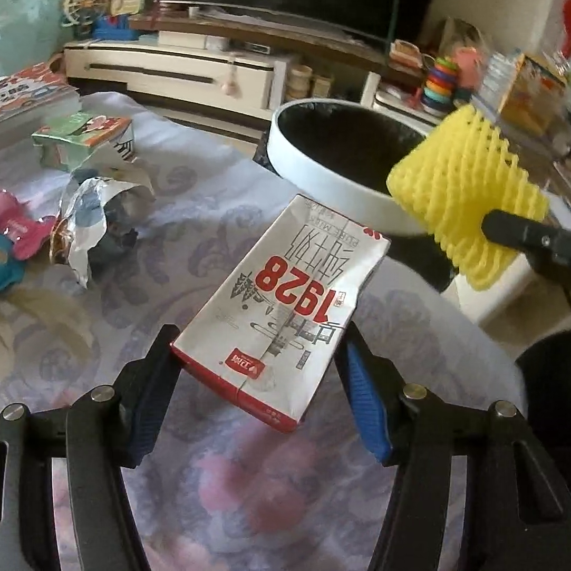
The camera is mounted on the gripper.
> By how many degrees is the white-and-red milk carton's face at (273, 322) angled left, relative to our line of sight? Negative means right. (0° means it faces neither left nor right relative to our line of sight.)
-7
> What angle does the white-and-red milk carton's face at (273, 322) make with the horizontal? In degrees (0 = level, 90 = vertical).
6°
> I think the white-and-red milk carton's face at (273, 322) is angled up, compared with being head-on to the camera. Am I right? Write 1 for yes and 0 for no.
1
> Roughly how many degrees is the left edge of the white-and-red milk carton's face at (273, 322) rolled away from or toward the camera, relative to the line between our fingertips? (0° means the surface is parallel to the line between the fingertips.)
toward the camera by 3°
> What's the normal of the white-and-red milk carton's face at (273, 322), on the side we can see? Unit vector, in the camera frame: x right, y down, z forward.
[0.14, -0.51, -0.85]
